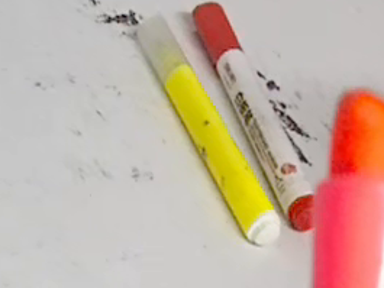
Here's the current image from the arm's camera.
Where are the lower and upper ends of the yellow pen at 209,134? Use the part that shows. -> 270,242 and 144,17
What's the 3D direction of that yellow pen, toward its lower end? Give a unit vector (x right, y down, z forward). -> (0.36, 0.61, -0.70)
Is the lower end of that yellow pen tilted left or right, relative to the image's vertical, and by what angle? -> 29 deg right
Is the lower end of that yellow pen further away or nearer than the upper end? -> nearer
